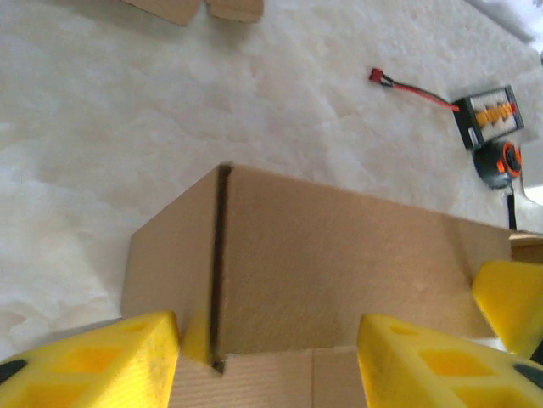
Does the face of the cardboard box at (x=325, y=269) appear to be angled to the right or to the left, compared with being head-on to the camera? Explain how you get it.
Normal (right, down, forward): x=0.53, y=-0.26, z=-0.81
Result: Right.

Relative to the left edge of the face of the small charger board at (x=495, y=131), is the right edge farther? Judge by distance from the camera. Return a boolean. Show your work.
Normal (right, down, forward): x=0.50, y=-0.17, z=-0.85
Result: True

